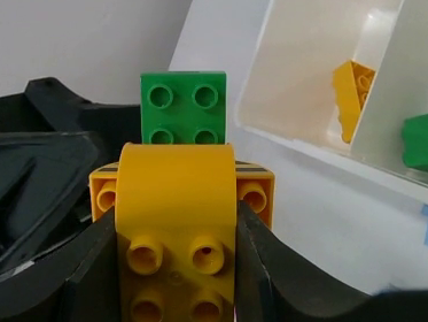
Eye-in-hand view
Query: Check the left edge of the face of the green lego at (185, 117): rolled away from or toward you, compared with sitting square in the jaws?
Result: away from me
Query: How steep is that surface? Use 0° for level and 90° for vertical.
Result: 49°
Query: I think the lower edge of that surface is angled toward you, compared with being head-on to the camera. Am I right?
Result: yep
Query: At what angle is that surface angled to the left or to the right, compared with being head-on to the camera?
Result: 12° to the left
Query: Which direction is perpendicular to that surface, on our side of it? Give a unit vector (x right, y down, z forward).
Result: x=-0.14, y=-0.11, z=-0.98
